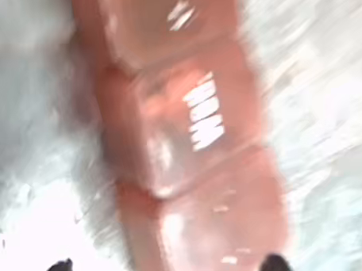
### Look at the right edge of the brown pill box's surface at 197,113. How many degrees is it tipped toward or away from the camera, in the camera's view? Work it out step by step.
Normal (right, down, forward): [0.55, 0.16, -0.82]
Result: Away from the camera by 36°.

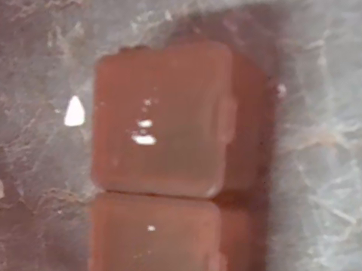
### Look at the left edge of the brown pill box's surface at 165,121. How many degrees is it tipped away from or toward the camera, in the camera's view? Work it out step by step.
Normal (right, down, forward): [-0.64, -0.14, -0.76]
Result: Away from the camera by 42°.

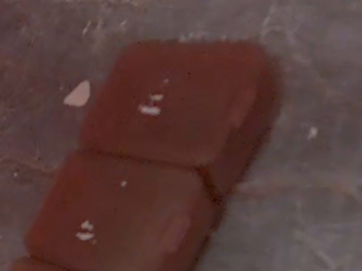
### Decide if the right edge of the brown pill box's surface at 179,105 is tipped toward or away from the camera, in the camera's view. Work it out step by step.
Normal (right, down, forward): [-0.32, -0.56, -0.76]
Result: Toward the camera.

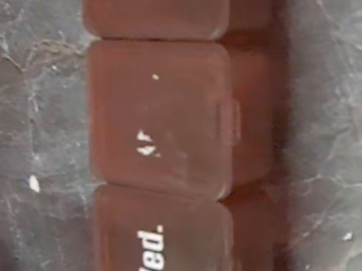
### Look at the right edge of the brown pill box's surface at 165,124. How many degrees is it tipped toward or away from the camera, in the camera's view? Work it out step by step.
Normal (right, down, forward): [-0.70, 0.12, -0.71]
Result: Toward the camera by 46°.

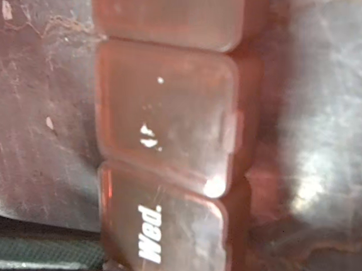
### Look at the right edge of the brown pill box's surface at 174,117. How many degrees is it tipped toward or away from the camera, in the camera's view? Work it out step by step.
Normal (right, down, forward): [-0.58, 0.25, -0.77]
Result: Toward the camera by 37°.

